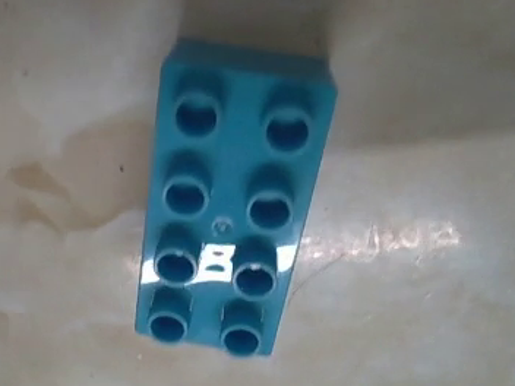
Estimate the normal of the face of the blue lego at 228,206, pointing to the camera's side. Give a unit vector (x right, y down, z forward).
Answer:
[-0.02, 0.45, -0.90]
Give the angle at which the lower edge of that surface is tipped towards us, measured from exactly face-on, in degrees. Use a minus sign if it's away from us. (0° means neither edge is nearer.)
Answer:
-28
